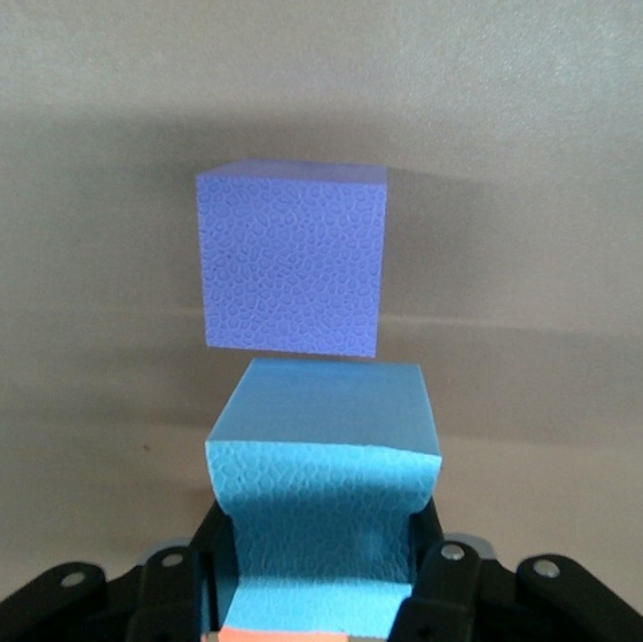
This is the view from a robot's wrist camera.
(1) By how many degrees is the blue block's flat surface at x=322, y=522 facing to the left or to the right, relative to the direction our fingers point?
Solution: 3 degrees left
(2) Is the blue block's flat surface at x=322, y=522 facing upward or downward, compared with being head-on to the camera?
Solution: Down
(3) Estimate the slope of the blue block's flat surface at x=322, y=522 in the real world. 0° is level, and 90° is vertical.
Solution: 7 degrees
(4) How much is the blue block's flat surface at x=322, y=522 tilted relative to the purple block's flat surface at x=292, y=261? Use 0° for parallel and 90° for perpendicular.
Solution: 6 degrees
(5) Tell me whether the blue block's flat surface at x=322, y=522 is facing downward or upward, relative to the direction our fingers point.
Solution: Down
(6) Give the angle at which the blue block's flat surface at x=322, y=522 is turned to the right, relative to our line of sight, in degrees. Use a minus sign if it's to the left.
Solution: -7
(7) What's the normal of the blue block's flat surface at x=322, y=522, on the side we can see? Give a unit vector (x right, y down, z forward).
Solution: (-0.11, 0.28, -0.95)
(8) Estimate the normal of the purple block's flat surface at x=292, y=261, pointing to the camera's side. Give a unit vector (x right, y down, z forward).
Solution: (-0.12, 0.37, -0.92)
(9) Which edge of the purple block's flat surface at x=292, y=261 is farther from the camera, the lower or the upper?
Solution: Lower
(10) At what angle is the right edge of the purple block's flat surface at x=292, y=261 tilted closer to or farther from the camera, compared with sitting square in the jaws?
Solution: 4 degrees closer
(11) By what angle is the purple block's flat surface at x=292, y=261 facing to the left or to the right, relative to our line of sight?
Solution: 10 degrees left
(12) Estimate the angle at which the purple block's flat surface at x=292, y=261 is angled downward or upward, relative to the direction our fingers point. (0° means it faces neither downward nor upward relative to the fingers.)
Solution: 16 degrees down
